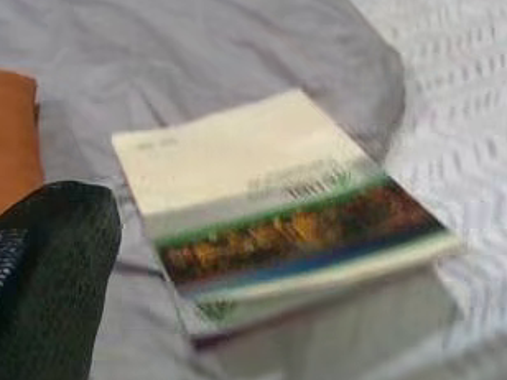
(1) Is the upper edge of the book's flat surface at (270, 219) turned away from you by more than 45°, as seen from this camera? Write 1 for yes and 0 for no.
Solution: 1
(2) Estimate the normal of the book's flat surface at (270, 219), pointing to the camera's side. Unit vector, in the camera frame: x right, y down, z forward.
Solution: (-0.10, -0.82, -0.56)
